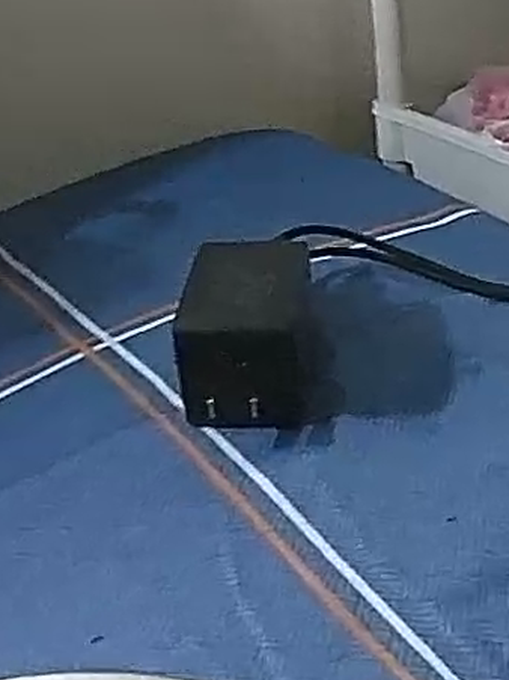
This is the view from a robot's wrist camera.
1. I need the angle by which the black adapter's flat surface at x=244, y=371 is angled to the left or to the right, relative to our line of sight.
5° left.
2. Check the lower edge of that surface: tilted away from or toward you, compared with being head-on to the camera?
Away.
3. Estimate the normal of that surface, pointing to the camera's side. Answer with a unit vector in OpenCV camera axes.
[-0.06, 0.50, -0.87]
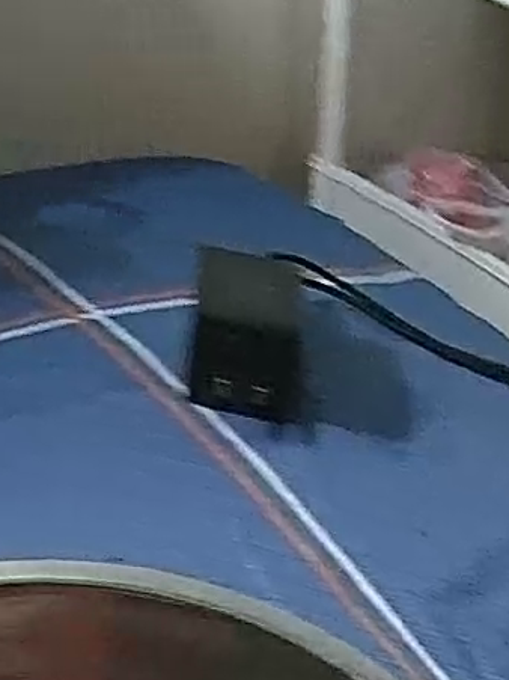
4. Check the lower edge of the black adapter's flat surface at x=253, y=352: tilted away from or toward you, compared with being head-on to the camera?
Away.
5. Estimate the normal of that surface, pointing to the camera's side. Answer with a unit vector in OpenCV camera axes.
[0.02, 0.43, -0.90]
